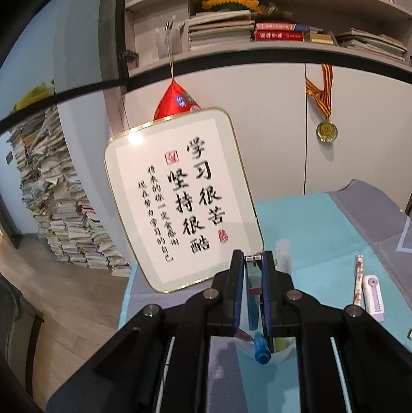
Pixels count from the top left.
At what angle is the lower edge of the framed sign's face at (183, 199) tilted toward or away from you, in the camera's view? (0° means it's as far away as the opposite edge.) 5 deg away
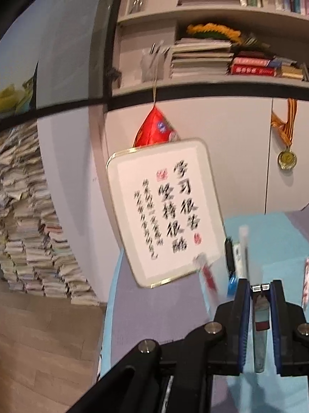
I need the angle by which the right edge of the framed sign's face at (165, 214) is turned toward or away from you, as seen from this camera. 7 deg away
